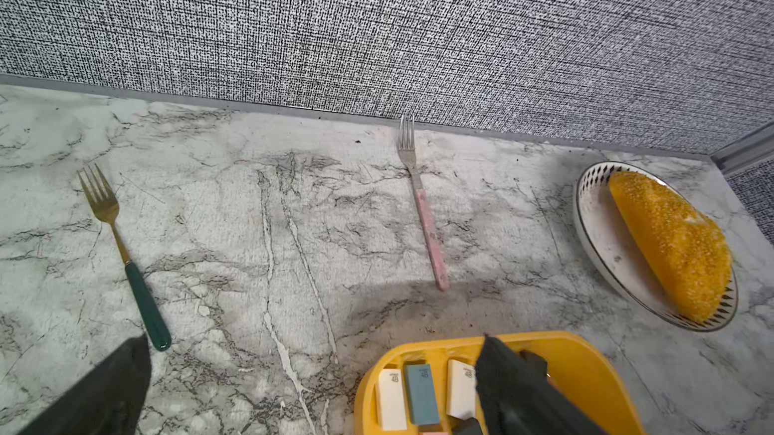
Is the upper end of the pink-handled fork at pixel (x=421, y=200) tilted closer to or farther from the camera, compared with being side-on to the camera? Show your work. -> Ends: upper (x=398, y=117); lower (x=446, y=291)
Axis, lower to upper (right, down, forward): (-0.19, -0.92, 0.34)
Result: Farther from the camera
